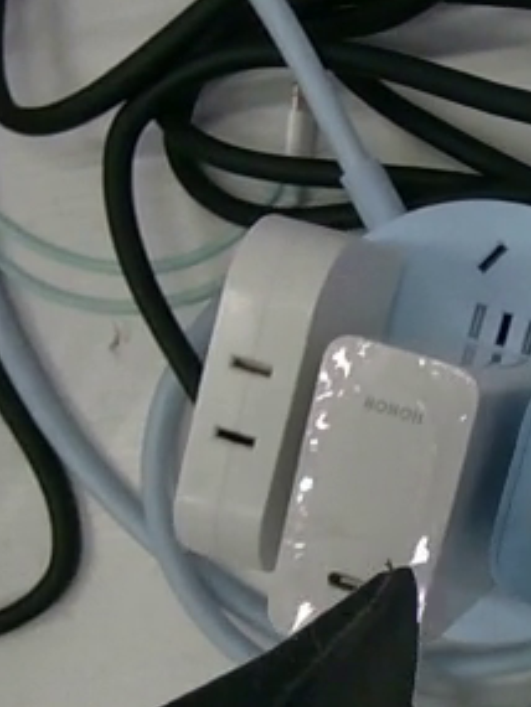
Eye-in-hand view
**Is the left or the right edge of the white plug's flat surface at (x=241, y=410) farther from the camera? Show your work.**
Normal (right, down, forward): x=-0.37, y=0.03, z=-0.93
Result: Left

